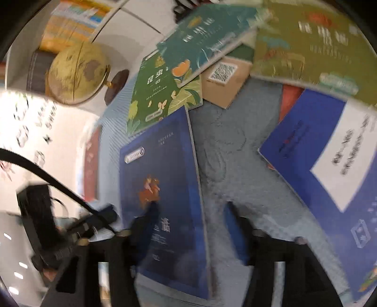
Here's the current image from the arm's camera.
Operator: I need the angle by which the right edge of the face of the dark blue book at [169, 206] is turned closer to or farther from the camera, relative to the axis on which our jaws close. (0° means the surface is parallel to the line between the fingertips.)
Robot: 37° closer
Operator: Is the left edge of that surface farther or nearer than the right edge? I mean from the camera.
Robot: farther
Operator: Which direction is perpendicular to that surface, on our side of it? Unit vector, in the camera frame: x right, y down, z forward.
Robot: x=-0.60, y=-0.19, z=-0.77
